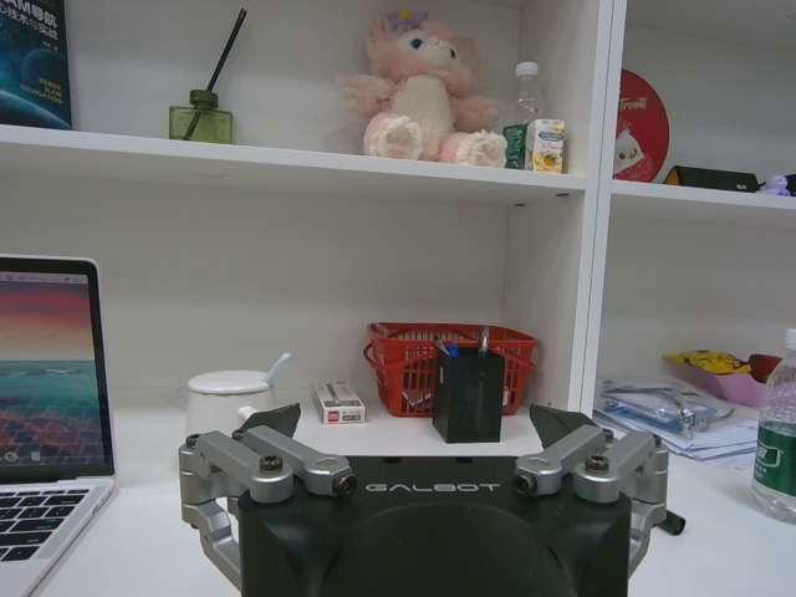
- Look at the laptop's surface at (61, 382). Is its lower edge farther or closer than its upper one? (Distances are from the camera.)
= farther
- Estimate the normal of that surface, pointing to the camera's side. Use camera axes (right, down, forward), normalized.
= (0.19, 0.27, -0.94)
